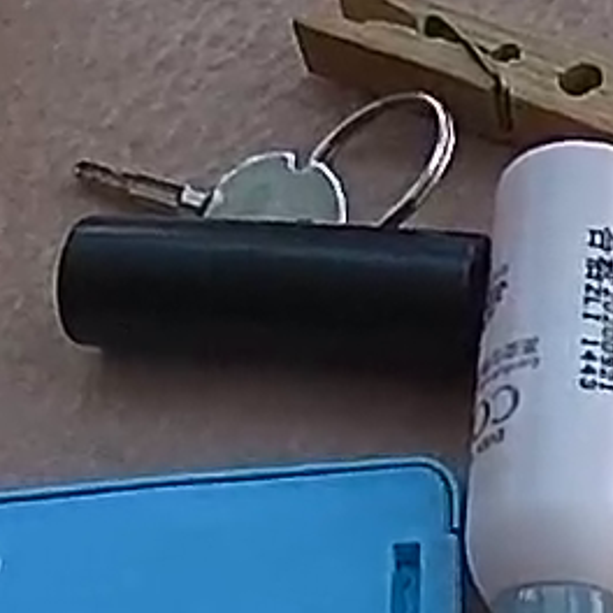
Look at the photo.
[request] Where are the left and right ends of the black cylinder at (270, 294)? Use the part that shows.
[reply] (57, 279) and (484, 314)
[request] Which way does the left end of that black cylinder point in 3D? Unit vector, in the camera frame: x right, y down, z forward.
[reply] (-0.95, -0.09, 0.29)
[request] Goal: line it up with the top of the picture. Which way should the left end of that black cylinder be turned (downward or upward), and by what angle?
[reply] turn it down by 5 degrees
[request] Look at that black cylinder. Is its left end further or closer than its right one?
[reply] further
